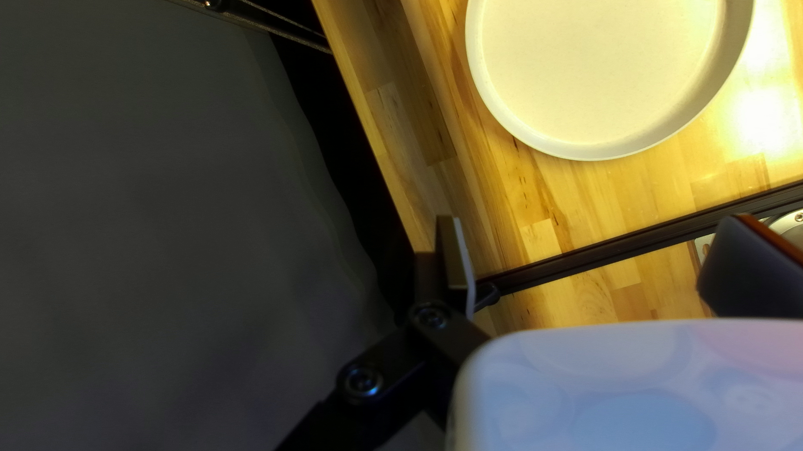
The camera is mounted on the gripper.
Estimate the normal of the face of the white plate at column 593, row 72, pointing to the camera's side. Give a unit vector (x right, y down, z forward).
(-0.14, 0.24, -0.96)
